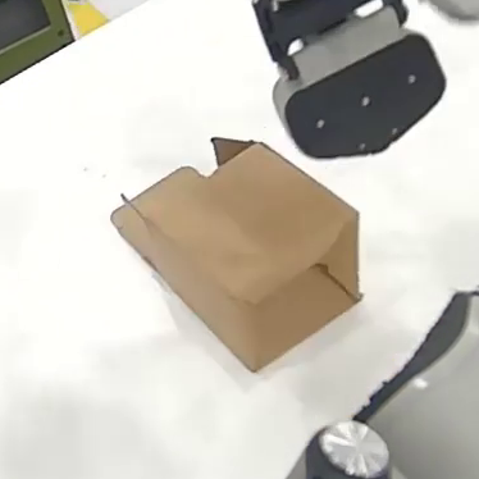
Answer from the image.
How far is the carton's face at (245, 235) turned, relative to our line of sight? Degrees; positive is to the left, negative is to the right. 12
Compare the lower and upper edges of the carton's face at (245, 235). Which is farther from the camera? the upper edge
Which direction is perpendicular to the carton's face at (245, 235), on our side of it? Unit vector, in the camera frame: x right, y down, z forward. (-0.18, -0.56, -0.81)
